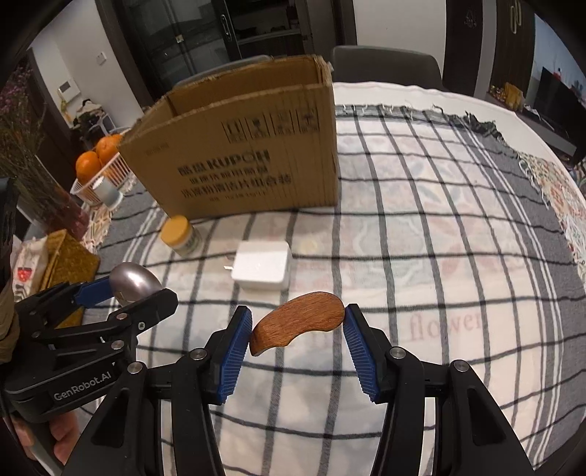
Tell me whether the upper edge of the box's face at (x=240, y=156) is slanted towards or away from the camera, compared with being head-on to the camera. towards
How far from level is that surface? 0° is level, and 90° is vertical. 89°
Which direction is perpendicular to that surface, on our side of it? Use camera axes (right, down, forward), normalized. (-0.04, 0.84, -0.53)
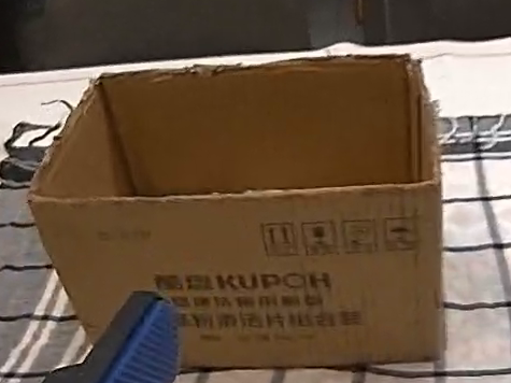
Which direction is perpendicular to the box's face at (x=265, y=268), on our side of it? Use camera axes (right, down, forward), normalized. (-0.13, 0.63, -0.77)
